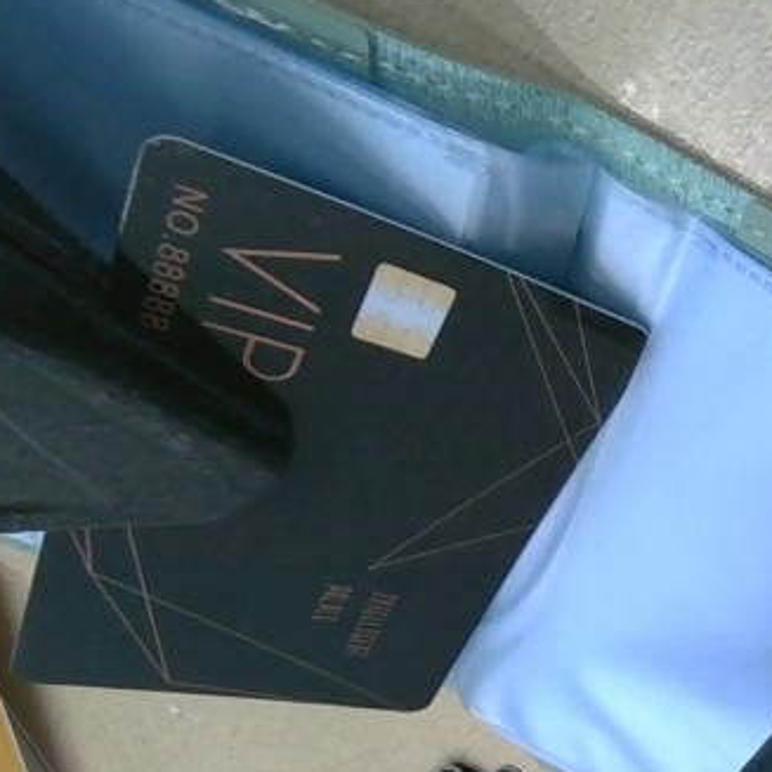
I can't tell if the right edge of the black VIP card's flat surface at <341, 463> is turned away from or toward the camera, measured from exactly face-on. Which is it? Toward the camera
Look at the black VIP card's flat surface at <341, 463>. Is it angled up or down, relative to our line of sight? Down
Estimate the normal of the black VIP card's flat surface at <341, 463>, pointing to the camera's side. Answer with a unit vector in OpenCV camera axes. (-0.14, 0.54, -0.83)
